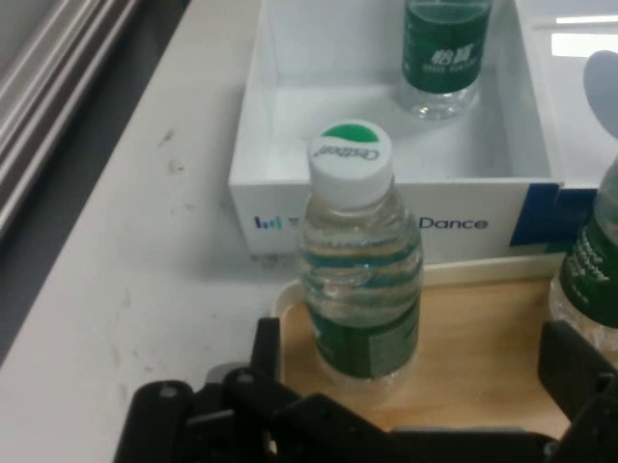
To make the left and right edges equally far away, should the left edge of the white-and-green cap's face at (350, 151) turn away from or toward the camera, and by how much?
turn it toward the camera by 4 degrees
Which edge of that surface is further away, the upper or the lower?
upper
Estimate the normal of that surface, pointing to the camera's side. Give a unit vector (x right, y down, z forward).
(-0.11, -0.53, -0.84)
